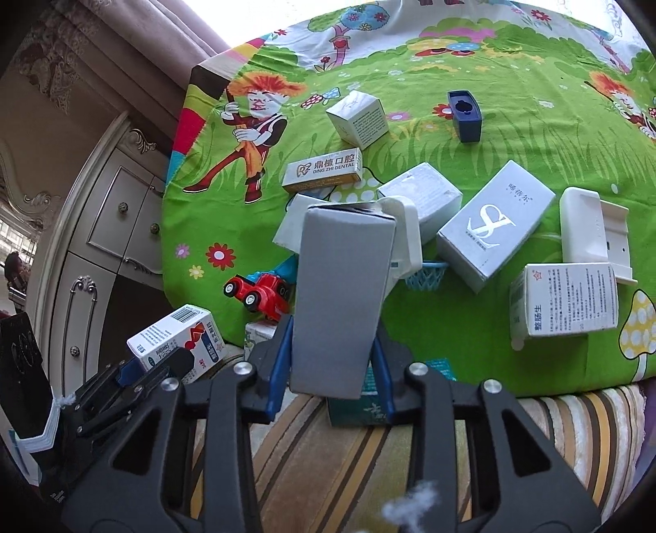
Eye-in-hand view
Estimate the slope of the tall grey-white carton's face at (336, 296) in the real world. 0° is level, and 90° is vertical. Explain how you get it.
Normal (right, down, forward): x=-0.10, y=0.14, z=-0.99
Up: x=-0.41, y=-0.34, z=-0.85
Result: 34 degrees.
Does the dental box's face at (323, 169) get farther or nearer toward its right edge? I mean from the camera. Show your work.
Normal (right, down, forward): x=-0.42, y=-0.30, z=-0.85
Result: Nearer.
